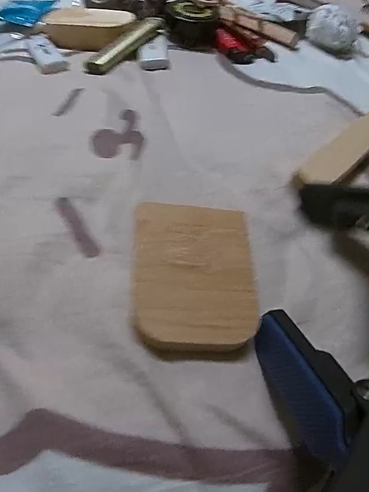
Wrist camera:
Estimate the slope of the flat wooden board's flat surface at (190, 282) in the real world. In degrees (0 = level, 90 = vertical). 5 deg.
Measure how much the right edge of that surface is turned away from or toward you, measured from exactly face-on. 13 deg away from me.
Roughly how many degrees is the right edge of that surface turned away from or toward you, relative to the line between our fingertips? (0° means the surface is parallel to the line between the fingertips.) 1 deg toward me.
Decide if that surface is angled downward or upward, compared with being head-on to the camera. Upward.
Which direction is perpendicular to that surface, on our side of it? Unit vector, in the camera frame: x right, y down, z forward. (0.17, -0.59, -0.79)
